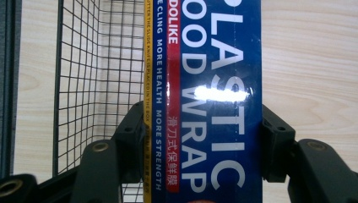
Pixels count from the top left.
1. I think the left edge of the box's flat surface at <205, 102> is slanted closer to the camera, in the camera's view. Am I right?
Yes
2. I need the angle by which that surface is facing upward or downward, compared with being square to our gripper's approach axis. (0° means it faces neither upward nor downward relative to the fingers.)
Up by 19 degrees
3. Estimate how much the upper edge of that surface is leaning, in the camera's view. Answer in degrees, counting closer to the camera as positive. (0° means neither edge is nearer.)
-1
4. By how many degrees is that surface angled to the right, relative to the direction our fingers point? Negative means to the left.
5
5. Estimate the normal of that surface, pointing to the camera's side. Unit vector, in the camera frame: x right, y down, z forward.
x=0.09, y=-0.03, z=-1.00
